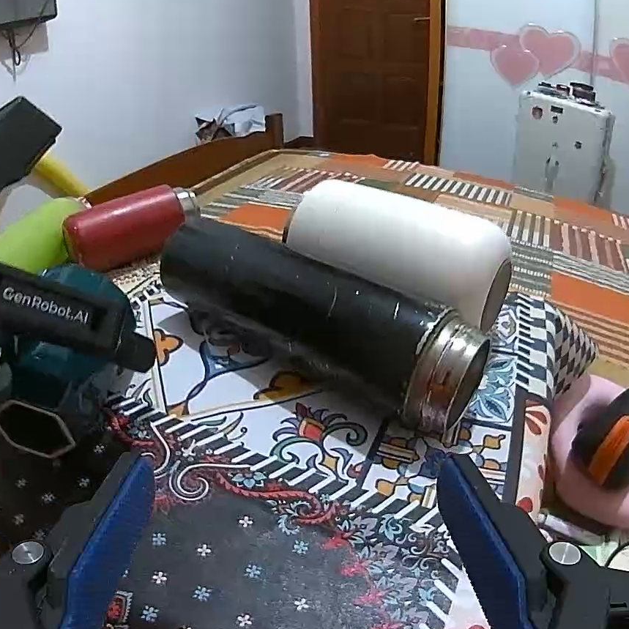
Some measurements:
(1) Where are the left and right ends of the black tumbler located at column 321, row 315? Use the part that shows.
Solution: column 165, row 245 and column 476, row 389
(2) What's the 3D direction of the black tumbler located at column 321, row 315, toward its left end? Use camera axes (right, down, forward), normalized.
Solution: [-0.77, -0.36, 0.53]
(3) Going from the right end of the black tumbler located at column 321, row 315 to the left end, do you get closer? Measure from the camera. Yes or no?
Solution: No.
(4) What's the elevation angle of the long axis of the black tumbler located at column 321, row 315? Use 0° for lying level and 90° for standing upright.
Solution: 0 degrees.
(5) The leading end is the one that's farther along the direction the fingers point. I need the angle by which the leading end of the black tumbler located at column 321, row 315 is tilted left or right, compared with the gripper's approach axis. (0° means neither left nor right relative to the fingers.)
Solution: 50 degrees left.
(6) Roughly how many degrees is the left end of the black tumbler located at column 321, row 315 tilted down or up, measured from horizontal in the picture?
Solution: 25 degrees up.
